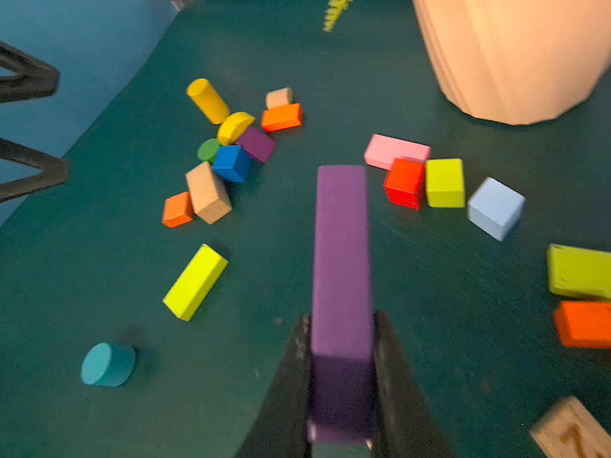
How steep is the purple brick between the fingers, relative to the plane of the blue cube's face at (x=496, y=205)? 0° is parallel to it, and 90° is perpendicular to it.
9°
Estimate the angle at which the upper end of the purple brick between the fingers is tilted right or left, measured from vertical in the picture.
0°
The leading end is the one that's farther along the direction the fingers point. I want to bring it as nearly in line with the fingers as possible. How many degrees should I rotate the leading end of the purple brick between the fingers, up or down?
turn it down by 37°
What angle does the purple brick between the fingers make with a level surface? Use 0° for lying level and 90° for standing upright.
11°
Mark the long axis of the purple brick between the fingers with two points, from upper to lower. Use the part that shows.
(x=342, y=165) and (x=344, y=442)
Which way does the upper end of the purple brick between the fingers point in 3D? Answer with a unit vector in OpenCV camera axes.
x=0.03, y=-0.97, z=0.24
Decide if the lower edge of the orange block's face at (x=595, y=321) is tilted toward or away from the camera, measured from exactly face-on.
toward
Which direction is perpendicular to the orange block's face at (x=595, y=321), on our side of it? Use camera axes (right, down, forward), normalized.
x=-0.36, y=-0.39, z=-0.85
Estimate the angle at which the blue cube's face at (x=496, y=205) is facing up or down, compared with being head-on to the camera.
up by 25°
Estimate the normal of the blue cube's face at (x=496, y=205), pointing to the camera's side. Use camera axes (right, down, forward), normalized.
x=-0.38, y=-0.37, z=-0.84
